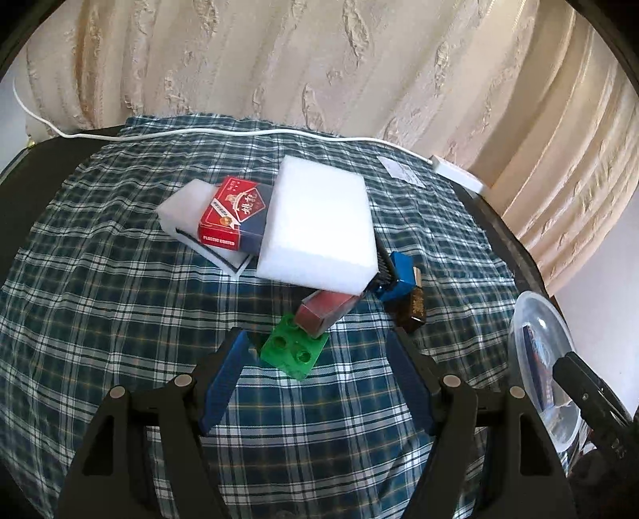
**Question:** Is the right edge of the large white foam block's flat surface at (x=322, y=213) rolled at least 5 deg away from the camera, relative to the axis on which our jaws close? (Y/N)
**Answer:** Y

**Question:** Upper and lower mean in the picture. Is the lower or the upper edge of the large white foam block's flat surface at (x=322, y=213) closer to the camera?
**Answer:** The lower edge

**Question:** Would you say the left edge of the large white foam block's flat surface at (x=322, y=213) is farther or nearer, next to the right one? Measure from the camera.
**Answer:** Nearer

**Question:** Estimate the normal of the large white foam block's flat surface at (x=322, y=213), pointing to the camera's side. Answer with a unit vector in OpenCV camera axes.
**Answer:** x=0.31, y=-0.56, z=-0.77

